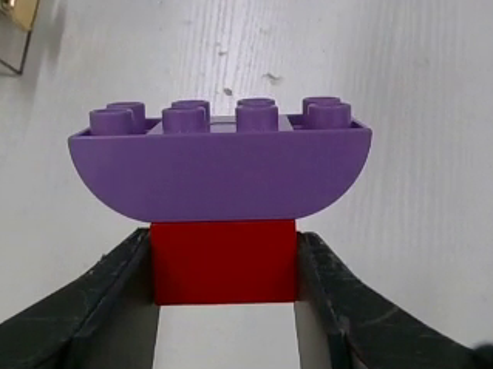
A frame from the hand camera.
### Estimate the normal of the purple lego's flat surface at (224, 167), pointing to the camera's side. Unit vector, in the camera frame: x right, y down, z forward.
x=-0.01, y=0.27, z=-0.96

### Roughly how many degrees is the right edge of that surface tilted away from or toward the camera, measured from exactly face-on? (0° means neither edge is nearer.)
Toward by 2°

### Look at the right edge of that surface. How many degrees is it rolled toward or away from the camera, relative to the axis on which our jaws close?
0°

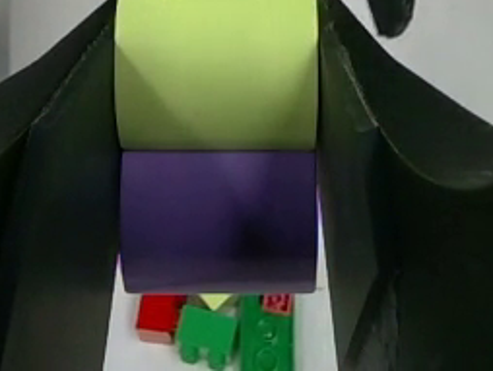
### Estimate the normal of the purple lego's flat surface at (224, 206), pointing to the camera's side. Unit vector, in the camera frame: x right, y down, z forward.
x=0.02, y=0.27, z=-0.96

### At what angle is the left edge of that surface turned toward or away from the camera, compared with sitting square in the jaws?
Toward by 2°

